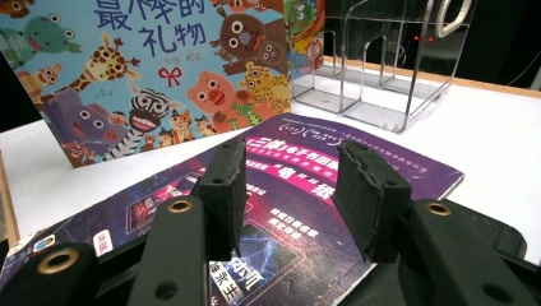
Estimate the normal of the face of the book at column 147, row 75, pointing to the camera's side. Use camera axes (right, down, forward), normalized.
x=0.27, y=0.52, z=-0.81
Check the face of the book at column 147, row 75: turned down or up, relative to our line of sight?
down
